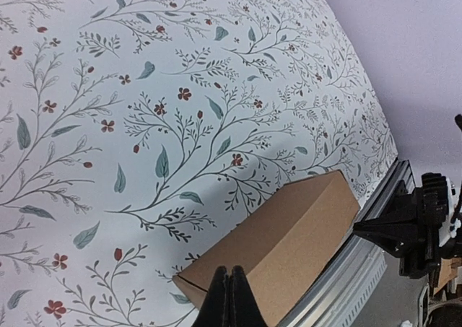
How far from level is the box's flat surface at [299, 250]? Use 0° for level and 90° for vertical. 7 degrees.
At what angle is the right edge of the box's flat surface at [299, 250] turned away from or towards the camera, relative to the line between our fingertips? Away by 27 degrees.
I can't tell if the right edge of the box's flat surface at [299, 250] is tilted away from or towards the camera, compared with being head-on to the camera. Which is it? Away.
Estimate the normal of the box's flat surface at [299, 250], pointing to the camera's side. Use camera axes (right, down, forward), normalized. [0.47, -0.31, -0.83]
